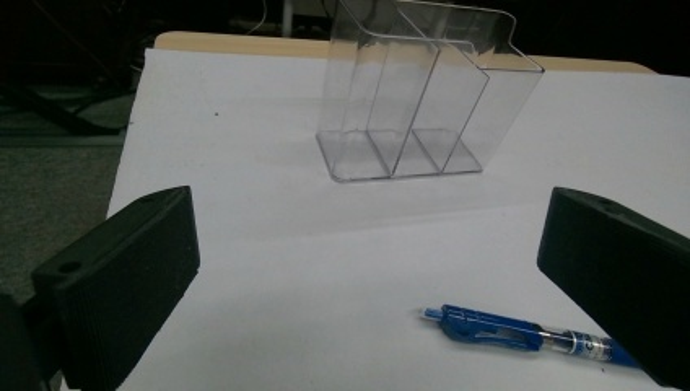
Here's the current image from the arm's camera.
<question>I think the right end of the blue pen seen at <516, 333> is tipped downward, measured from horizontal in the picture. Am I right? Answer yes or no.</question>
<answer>Yes.</answer>
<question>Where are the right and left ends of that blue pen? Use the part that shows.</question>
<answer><636, 354> and <423, 317></answer>
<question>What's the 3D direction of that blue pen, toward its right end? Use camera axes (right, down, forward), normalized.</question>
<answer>[0.98, 0.20, 0.07]</answer>
